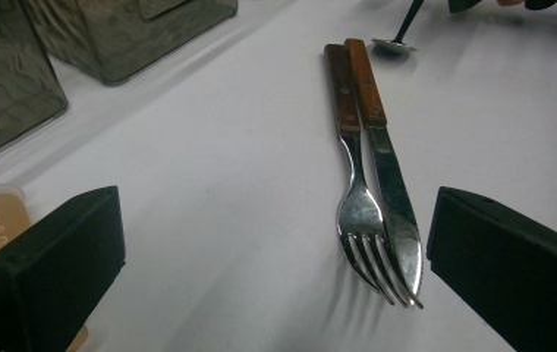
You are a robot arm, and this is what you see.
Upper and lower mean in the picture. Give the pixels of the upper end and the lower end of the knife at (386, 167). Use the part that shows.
(352, 37) and (421, 305)
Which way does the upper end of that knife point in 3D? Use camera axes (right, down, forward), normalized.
(0.00, -0.80, 0.60)
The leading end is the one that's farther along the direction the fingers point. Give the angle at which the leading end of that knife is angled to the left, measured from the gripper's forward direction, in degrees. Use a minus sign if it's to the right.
-4
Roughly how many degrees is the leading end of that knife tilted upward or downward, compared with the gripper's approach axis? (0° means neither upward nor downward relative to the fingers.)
36 deg upward
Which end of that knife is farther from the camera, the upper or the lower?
the upper end
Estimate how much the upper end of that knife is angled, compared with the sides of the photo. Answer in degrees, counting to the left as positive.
15
